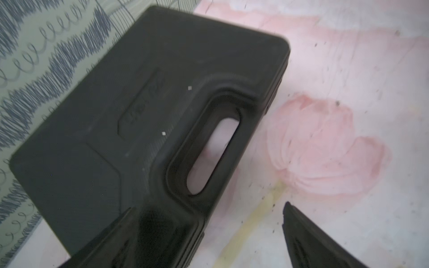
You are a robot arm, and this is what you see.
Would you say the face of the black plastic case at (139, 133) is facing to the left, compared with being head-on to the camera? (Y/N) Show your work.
Normal (right, down, forward): x=-0.16, y=-0.35, z=-0.92
Result: Y
